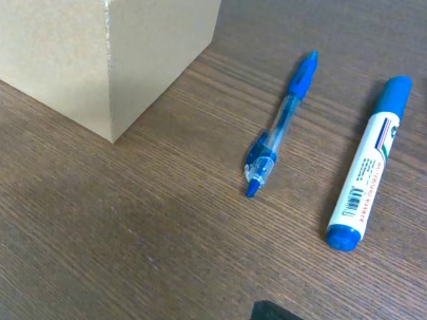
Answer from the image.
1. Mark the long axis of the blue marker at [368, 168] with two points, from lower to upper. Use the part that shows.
[338, 249] and [402, 76]
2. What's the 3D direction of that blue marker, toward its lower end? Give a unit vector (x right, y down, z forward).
(-0.40, 0.68, -0.62)
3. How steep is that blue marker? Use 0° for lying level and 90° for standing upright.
1 deg
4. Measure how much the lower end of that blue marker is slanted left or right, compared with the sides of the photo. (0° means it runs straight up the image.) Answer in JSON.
{"direction": "left", "degrees": 20}
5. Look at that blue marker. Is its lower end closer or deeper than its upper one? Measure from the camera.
closer
